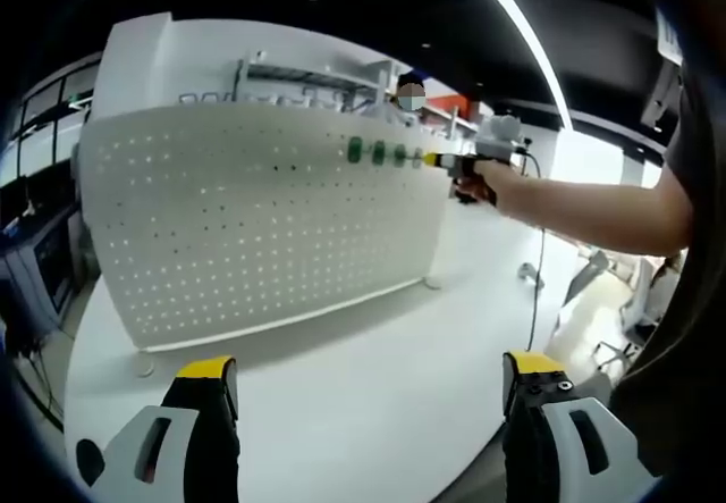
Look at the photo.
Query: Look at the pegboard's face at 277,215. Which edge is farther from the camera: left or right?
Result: the right edge
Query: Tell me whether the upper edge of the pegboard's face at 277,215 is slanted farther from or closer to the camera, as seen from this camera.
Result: closer to the camera
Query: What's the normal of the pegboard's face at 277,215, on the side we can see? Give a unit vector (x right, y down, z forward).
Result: [0.58, 0.41, -0.70]
